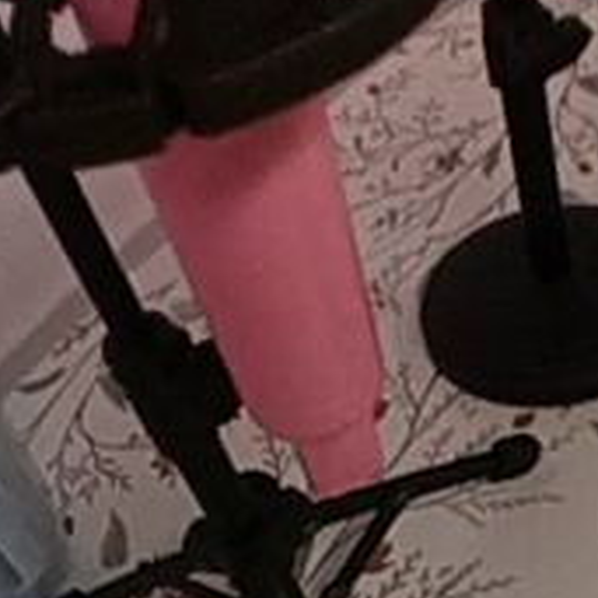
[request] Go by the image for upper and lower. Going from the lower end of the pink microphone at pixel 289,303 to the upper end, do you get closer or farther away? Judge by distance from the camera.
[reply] closer
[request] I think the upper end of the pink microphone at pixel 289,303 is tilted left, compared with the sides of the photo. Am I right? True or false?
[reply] true
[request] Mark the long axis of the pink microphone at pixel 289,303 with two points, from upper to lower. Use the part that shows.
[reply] 228,118 and 353,487
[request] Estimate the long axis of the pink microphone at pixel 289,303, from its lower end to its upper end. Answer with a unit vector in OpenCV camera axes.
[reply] x=-0.23, y=-0.67, z=-0.71
